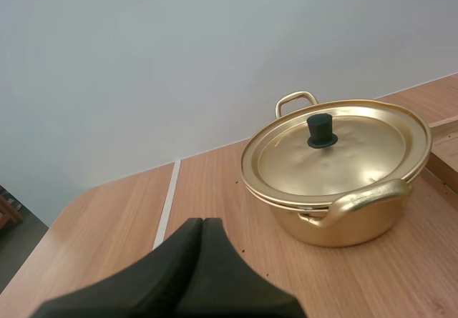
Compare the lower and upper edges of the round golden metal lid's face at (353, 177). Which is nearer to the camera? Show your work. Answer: Normal (right, down, forward): x=-0.35, y=-0.80, z=-0.48
Result: the lower edge
